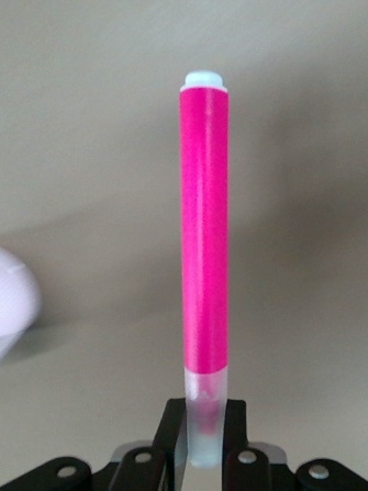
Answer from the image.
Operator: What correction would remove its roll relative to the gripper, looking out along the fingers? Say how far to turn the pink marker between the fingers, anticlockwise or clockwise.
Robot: turn it 2° anticlockwise
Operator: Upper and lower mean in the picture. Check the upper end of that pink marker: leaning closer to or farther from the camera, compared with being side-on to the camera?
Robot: closer to the camera
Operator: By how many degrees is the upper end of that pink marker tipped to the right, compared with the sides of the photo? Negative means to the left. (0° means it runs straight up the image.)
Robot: 0
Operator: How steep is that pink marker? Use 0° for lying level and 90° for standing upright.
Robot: 14°
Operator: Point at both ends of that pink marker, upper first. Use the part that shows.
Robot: 204,71 and 206,466
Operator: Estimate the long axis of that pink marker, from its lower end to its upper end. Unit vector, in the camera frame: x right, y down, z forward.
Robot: x=-0.01, y=-0.98, z=-0.21
